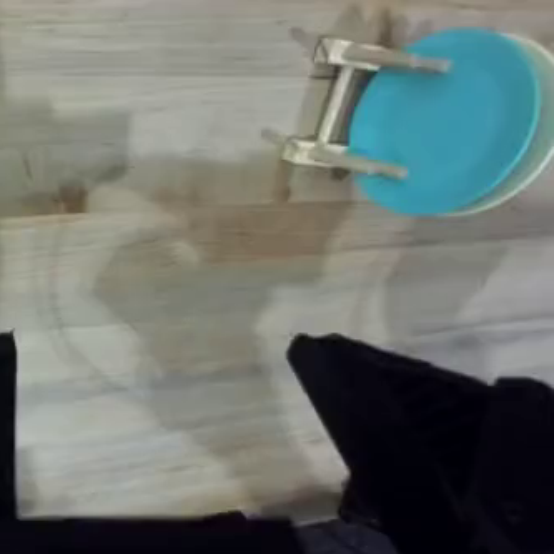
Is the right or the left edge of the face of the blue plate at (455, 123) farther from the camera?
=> left
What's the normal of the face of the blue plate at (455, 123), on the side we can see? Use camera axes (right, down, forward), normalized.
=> [-0.63, -0.01, -0.78]
